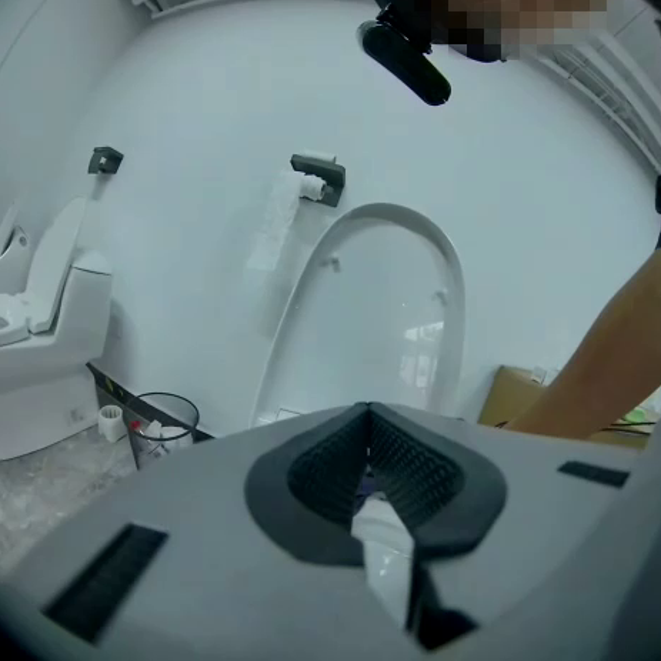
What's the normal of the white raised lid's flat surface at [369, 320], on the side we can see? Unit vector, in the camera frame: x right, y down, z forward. [0.04, 0.04, -1.00]
